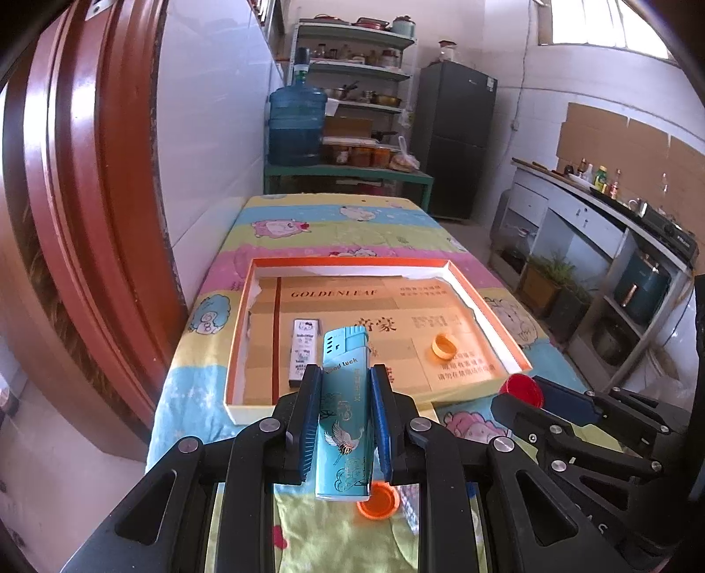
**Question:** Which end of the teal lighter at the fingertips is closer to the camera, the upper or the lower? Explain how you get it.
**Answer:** Ends: upper 348,325; lower 344,501
Axis, lower to upper (right, down, forward): [0.01, -0.77, 0.64]
Result: The lower end.

